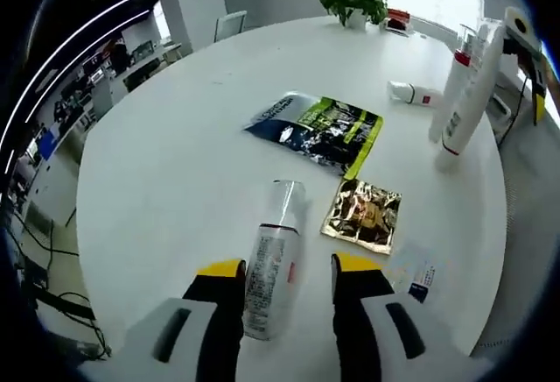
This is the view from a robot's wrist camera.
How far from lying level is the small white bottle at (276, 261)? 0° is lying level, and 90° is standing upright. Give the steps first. Ends: upper (290, 180); lower (261, 339)
Axis, lower to upper (right, down, forward): x=0.18, y=-0.86, z=0.48
Up: x=-0.13, y=-0.52, z=-0.85
Result: 1 deg.
